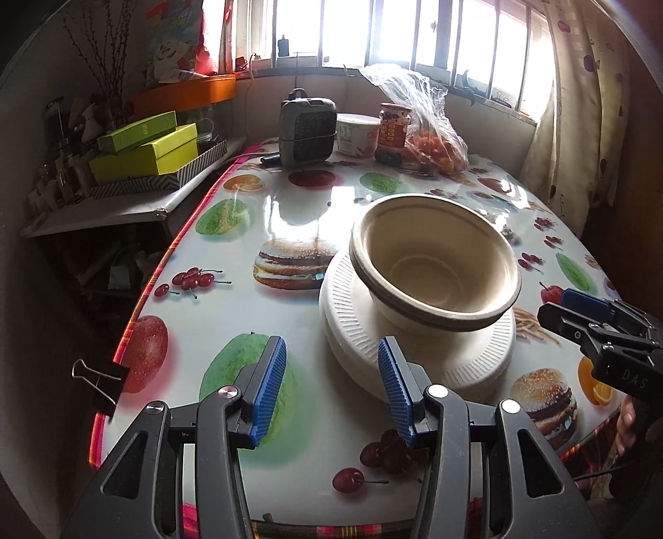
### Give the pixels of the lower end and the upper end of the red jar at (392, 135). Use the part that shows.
(387, 165) and (397, 104)

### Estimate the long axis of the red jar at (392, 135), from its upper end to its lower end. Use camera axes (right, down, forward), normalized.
[-0.06, 0.73, 0.68]

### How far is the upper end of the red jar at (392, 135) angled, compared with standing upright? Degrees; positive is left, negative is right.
-1

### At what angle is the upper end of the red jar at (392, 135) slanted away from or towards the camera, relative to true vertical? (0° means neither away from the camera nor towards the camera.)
0 degrees

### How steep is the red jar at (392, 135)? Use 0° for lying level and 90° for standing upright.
89 degrees

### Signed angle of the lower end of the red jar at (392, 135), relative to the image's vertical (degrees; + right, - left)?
-9

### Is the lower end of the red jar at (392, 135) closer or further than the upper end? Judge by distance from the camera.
Further

